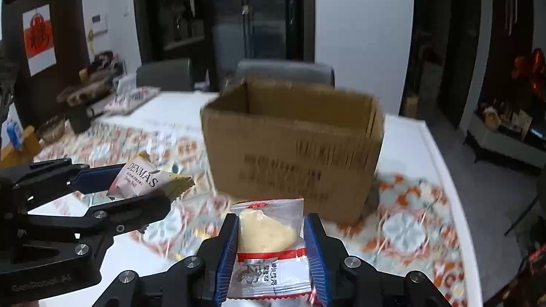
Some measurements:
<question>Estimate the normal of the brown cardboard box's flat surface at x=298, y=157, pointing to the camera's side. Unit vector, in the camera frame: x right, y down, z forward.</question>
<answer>(-0.36, 0.56, -0.75)</answer>
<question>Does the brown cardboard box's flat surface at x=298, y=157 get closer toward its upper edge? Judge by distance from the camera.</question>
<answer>yes</answer>
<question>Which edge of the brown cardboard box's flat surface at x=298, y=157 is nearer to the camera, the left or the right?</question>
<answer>right</answer>
